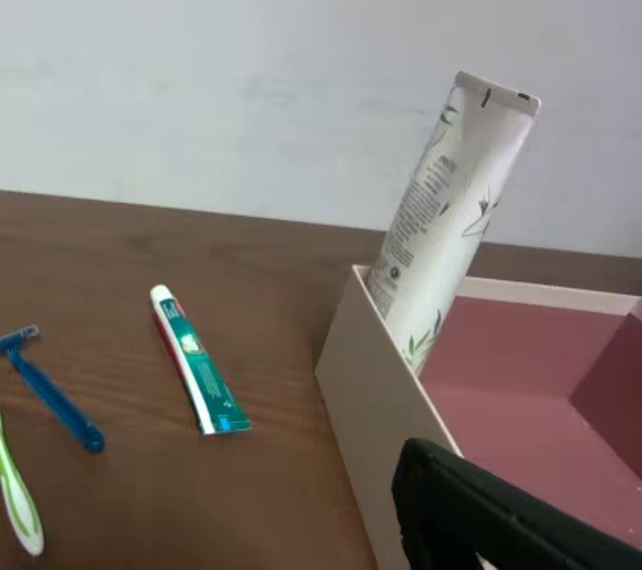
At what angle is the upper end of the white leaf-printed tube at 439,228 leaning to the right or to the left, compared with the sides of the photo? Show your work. Ends: upper 501,77; lower 384,359
Result: 23° right
